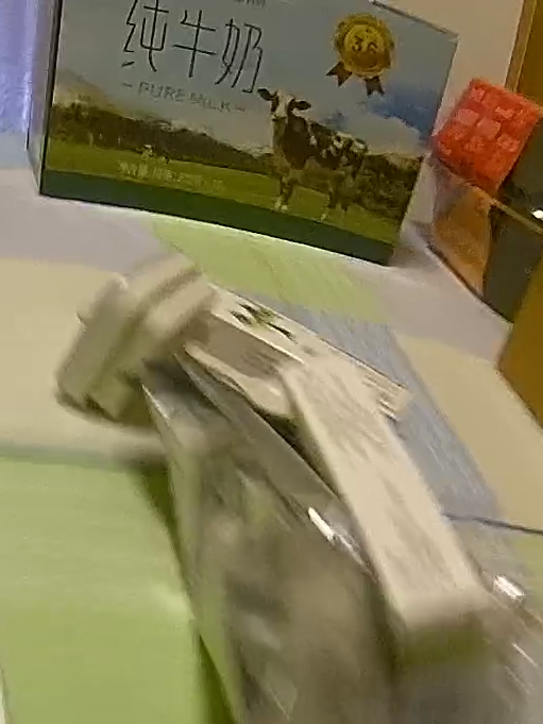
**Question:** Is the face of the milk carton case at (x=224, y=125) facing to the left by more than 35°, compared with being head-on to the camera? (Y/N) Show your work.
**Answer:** Normal (right, down, forward): [0.29, 0.53, -0.79]
Result: N

